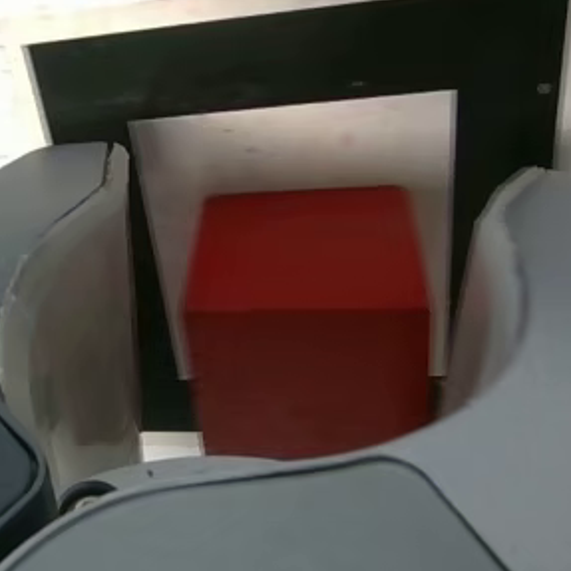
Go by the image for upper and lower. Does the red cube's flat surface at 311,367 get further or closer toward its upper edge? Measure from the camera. closer
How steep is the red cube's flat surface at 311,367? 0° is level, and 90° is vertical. 6 degrees
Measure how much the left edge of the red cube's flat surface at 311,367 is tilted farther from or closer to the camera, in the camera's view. 2 degrees farther
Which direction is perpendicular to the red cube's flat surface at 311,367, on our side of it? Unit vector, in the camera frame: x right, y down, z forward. [-0.05, 0.52, -0.85]
